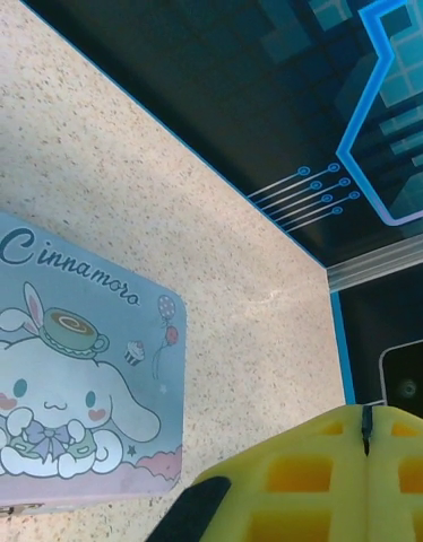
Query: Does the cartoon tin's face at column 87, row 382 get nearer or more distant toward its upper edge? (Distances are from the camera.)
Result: more distant
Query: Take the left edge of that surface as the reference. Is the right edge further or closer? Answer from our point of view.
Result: further
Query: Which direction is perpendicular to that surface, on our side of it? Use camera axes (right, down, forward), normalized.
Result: [0.77, -0.30, -0.56]
